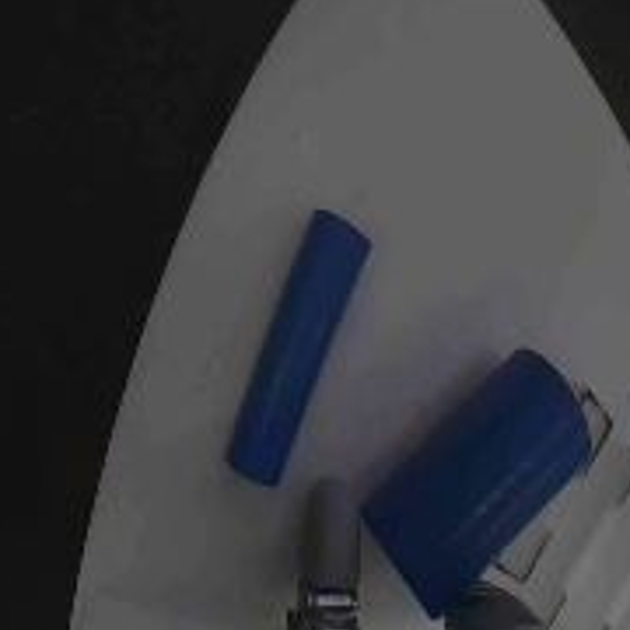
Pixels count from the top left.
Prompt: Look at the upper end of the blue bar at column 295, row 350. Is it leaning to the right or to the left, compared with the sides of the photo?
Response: Right

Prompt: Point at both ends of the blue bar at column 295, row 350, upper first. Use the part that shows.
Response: column 345, row 221 and column 252, row 479

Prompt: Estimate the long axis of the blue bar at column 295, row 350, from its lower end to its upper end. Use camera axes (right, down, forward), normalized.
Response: [0.41, -0.91, 0.01]

